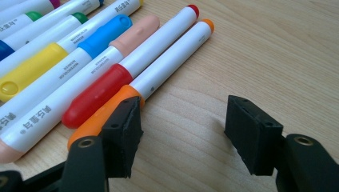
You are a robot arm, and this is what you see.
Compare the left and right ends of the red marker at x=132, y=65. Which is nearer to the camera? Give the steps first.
Ends: right x=198, y=9; left x=64, y=124
Axis, left to right (right, down, forward): (0.62, -0.68, 0.40)
Result: Left
